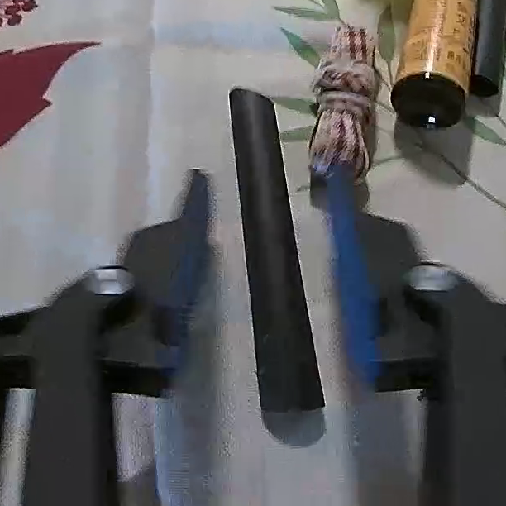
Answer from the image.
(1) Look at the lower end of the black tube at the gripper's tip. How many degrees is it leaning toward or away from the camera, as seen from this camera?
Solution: 25 deg toward
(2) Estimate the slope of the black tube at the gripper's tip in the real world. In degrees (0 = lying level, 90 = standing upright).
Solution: 4 deg
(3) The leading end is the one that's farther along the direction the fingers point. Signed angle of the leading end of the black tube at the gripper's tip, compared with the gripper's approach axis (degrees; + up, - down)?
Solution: 30
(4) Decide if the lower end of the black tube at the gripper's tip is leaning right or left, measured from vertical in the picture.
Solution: right
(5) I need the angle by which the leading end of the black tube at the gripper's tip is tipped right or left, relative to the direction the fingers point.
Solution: 8 deg left
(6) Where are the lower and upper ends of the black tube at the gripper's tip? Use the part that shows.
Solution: (294, 412) and (249, 87)
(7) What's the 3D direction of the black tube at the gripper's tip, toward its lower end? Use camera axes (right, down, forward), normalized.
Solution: x=0.11, y=0.92, z=-0.38
